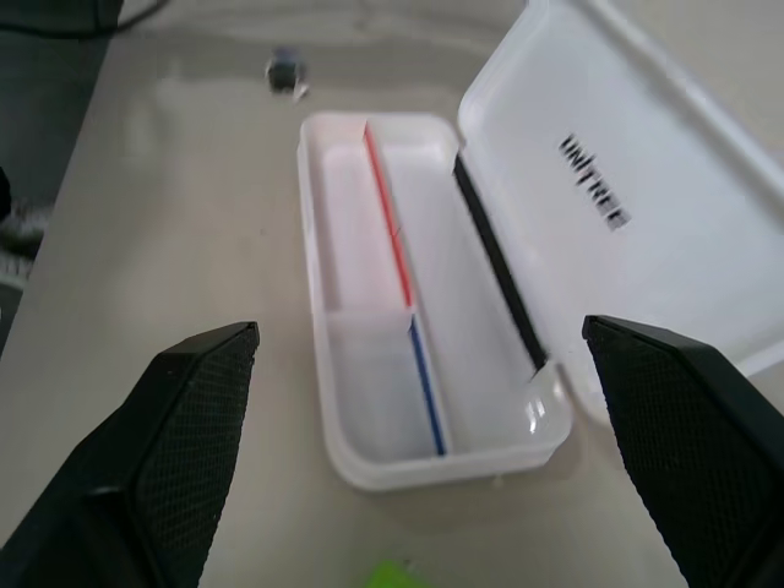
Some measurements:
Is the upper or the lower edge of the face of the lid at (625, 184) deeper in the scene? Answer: upper
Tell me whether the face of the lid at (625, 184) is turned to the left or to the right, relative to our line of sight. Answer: left
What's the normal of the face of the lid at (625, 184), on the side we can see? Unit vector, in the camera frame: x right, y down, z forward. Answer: (-0.83, -0.22, -0.51)
